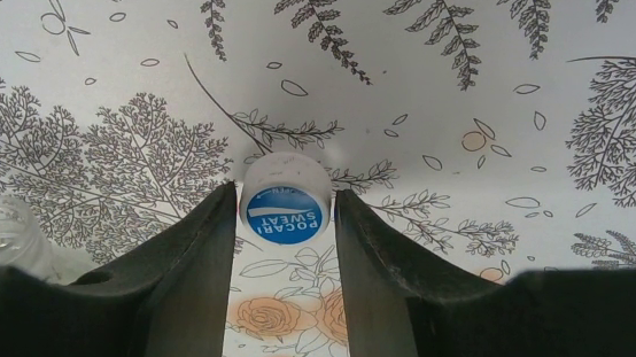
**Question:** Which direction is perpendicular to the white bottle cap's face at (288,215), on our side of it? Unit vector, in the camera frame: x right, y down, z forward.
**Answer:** (-0.01, 0.57, -0.82)

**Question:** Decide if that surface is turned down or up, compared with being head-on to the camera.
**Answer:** down

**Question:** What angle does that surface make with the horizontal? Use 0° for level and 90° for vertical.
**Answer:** 3 degrees

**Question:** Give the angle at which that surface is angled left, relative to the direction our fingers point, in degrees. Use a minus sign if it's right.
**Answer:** 3

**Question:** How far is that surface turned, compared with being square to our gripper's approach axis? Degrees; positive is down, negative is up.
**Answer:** -20

